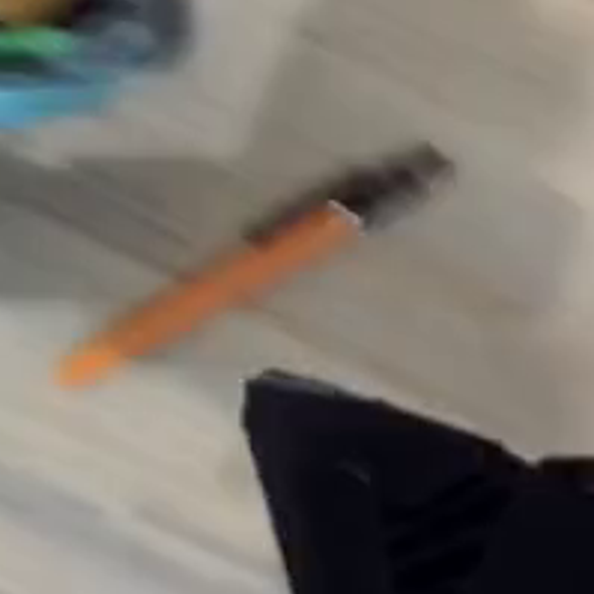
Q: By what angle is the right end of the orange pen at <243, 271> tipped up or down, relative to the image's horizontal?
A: up by 30°
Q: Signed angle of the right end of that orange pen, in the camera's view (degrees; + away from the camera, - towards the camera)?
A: -7
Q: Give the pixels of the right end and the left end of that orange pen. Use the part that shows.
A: <444, 153> and <58, 379>
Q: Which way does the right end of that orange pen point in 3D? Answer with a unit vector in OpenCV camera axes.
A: x=0.86, y=-0.50, z=-0.09
